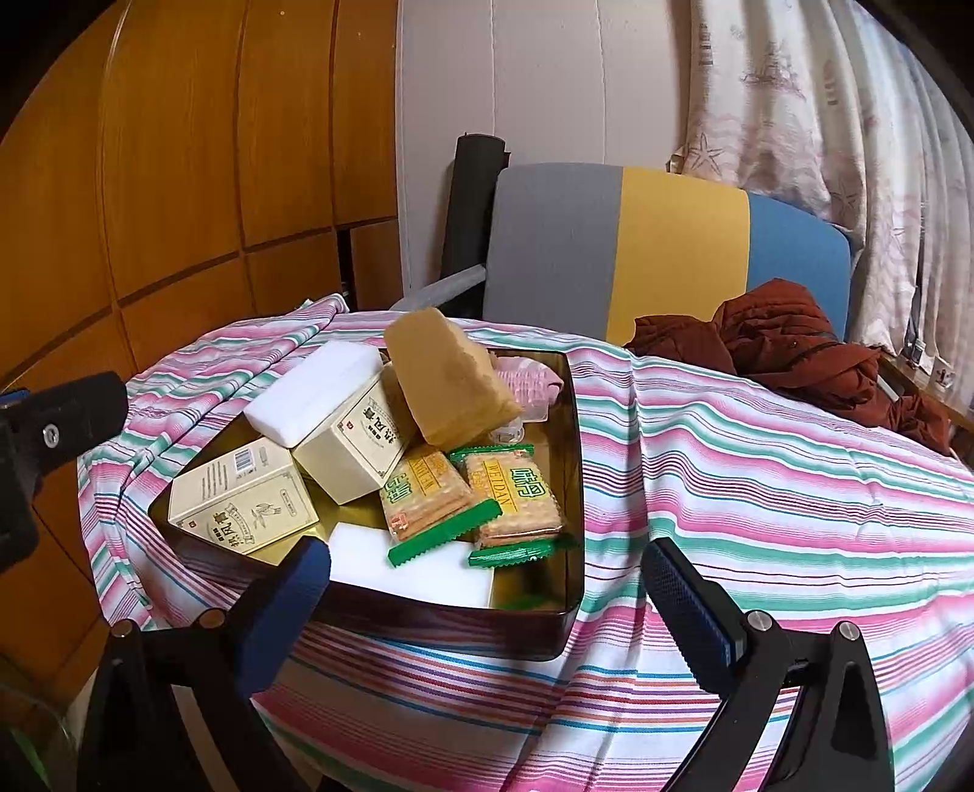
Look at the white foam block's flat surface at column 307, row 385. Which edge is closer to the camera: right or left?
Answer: The right edge
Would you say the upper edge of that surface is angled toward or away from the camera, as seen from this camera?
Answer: Away from the camera
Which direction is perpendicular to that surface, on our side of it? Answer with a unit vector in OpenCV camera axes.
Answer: [-0.11, -0.76, -0.64]
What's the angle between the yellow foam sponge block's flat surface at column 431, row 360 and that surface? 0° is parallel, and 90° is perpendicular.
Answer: 36°
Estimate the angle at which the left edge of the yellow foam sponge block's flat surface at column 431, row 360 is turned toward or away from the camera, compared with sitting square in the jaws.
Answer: 13° away from the camera
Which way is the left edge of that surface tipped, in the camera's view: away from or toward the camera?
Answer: Away from the camera
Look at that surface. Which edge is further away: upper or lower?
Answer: The upper edge
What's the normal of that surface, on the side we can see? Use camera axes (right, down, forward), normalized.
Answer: [-0.22, -0.24, -0.95]
